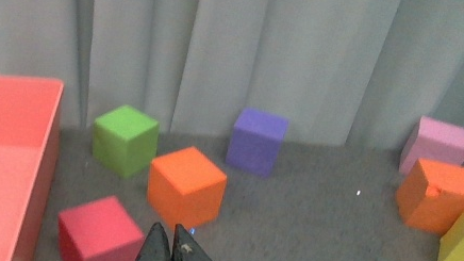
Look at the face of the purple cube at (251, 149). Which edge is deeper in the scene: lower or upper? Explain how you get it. Normal (right, down, forward): (-0.29, 0.44, -0.85)
Result: lower
